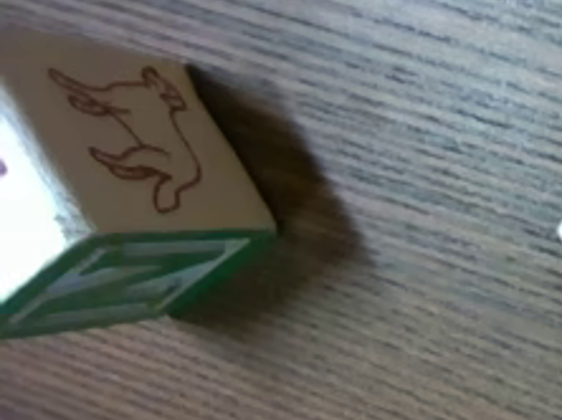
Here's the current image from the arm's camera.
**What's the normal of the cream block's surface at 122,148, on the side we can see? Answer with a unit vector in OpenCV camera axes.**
x=0.60, y=-0.51, z=-0.62

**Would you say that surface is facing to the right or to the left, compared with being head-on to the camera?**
Right.

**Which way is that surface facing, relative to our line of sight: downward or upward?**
Up.

